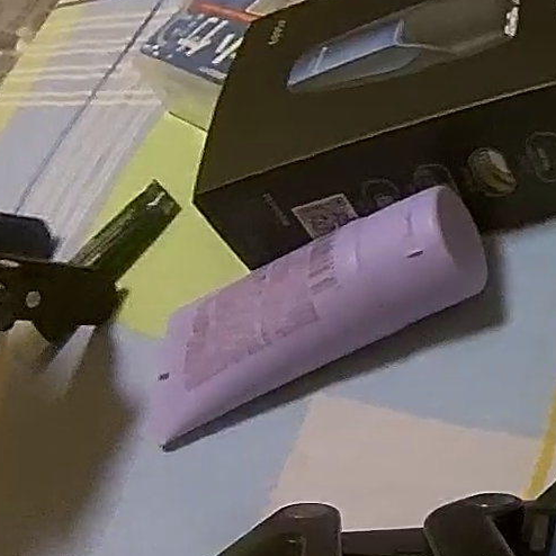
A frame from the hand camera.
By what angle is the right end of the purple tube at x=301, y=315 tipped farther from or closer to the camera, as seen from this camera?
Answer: Closer by 36 deg
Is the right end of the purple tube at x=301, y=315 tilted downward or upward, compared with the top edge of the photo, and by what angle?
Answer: Up by 28 deg
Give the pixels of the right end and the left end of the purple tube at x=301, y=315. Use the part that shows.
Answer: x=476, y=227 and x=133, y=408
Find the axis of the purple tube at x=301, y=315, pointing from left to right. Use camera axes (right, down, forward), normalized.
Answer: [0.73, -0.38, -0.57]
